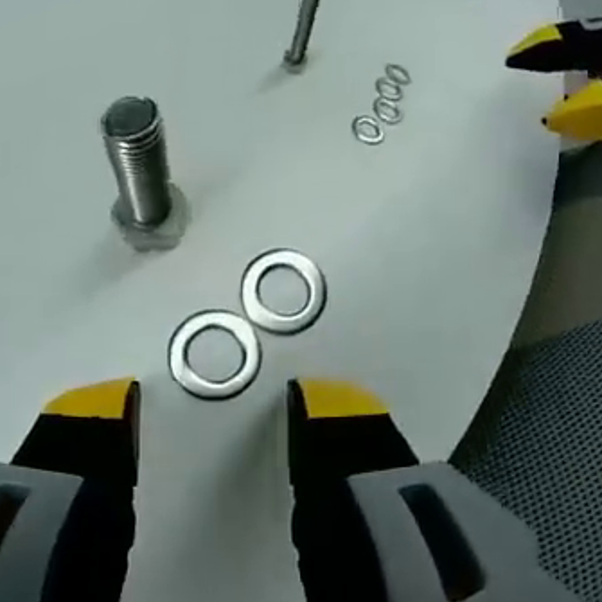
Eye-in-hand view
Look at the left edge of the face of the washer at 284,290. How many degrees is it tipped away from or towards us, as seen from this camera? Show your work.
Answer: Normal (right, down, forward): x=0.25, y=-0.25, z=-0.94
Result: 12 degrees towards
